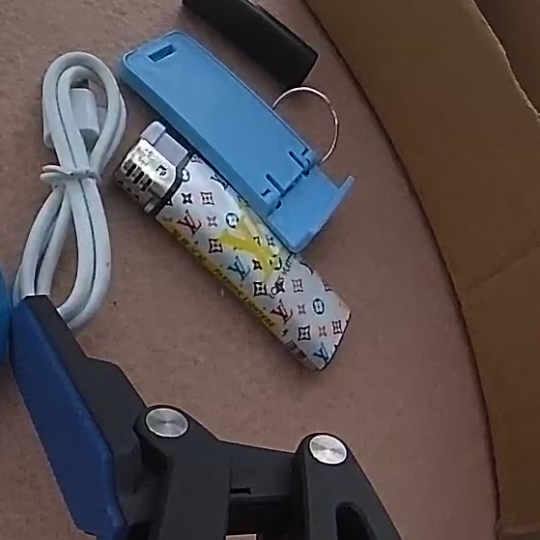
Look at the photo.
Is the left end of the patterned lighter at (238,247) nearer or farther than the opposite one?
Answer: nearer
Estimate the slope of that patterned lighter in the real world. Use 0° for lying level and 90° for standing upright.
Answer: 1°
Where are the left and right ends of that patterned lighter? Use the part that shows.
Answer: (129,148) and (339,350)
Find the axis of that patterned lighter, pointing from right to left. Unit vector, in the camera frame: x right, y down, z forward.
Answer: (-0.72, -0.65, -0.23)
